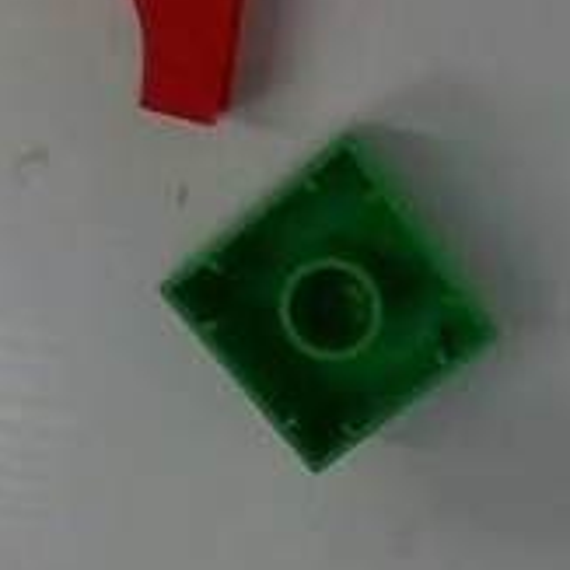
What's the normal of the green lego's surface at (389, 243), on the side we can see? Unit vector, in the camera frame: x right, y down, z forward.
x=-0.15, y=0.01, z=-0.99
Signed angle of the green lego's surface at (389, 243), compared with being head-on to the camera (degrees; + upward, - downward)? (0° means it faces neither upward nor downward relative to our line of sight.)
1
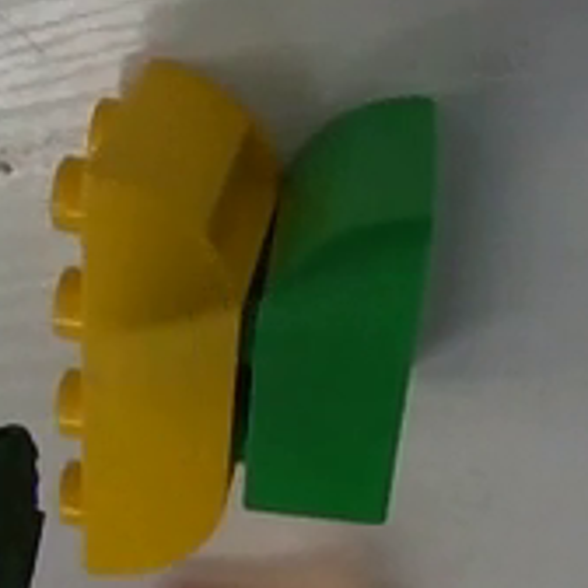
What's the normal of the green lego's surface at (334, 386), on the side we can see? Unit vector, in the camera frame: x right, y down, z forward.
x=-0.09, y=0.55, z=-0.83
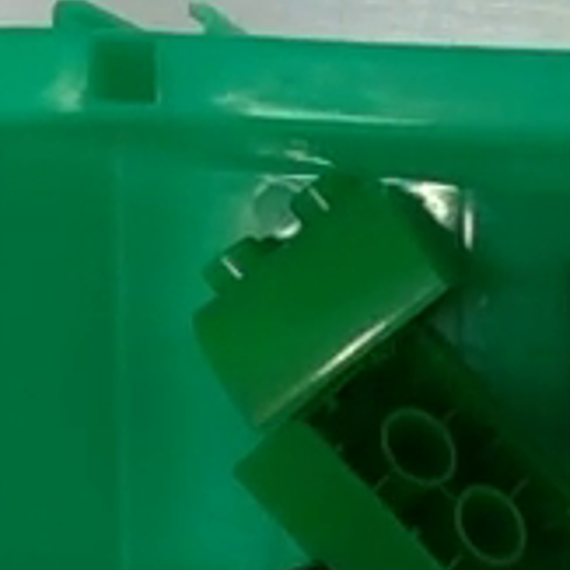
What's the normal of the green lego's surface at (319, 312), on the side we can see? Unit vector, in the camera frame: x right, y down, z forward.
x=-0.41, y=-0.09, z=-0.91
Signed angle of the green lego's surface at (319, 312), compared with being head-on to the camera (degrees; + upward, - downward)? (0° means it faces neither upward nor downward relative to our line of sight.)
4
